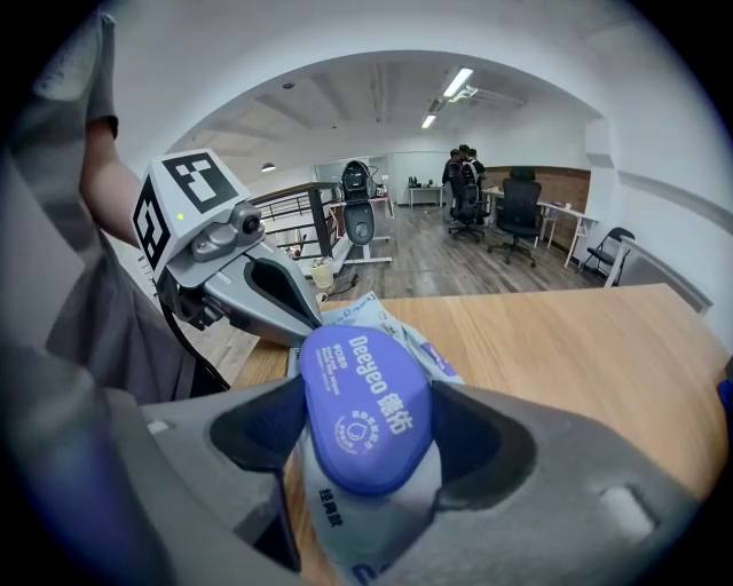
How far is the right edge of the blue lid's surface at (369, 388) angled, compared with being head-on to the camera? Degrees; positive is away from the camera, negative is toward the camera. -1
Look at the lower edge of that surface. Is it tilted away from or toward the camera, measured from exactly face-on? toward
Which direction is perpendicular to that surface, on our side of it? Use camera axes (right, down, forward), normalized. (-0.03, -0.79, -0.61)
